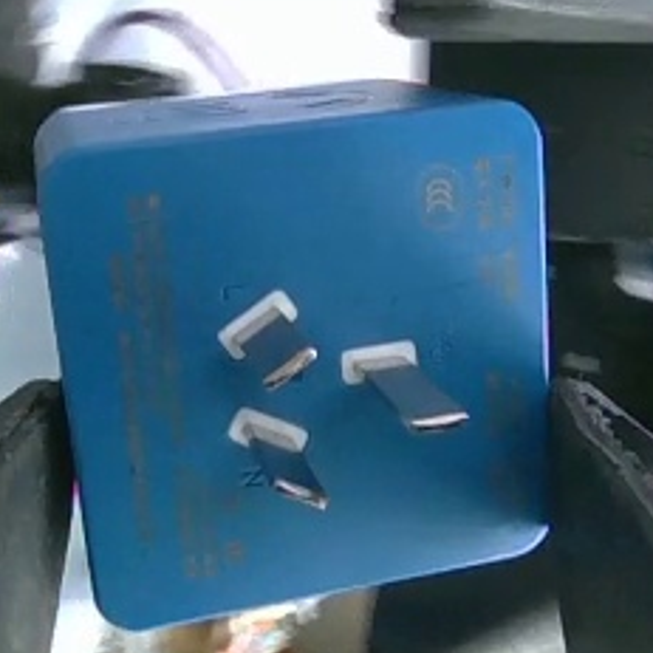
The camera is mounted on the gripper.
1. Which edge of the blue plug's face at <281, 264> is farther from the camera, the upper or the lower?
Lower
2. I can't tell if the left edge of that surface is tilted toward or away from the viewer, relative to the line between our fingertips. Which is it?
Toward
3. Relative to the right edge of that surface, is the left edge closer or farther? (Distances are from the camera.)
Closer
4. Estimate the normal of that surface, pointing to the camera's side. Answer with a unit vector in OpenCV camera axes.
x=0.21, y=0.25, z=-0.94
